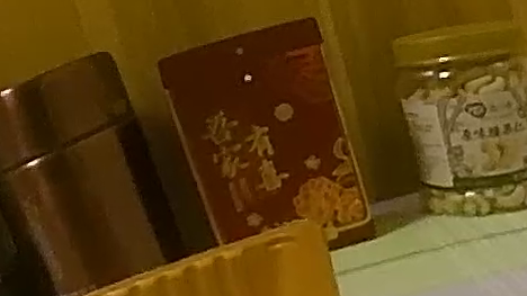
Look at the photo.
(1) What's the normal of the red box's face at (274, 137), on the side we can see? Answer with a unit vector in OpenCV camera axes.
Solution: x=0.13, y=0.10, z=-0.99
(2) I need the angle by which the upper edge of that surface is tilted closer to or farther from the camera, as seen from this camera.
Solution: Closer to the camera by 5°.
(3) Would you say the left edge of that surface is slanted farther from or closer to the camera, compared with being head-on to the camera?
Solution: Closer to the camera.
